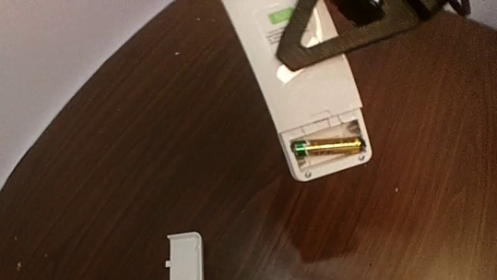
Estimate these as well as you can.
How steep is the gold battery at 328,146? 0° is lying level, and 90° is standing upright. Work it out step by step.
Ends: right 364,145; left 291,148
Axis, left to right (right, down, forward): x=0.99, y=-0.10, z=-0.04
Up: x=-0.19, y=-0.63, z=-0.76
Result: 5°.
